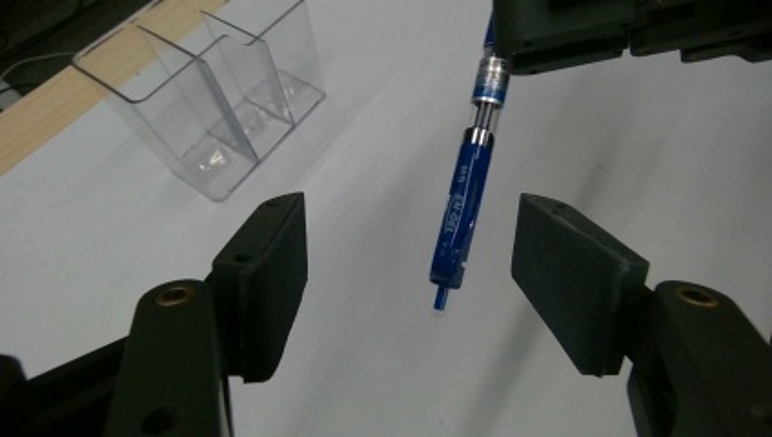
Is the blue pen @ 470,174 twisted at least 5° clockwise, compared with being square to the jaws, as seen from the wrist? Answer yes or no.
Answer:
yes
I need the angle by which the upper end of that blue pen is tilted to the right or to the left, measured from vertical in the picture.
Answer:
right by 14°
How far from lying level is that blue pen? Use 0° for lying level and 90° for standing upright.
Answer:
26°
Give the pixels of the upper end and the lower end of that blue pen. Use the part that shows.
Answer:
507,22 and 437,310
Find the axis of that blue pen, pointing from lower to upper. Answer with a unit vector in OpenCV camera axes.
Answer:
[0.24, -0.97, 0.00]
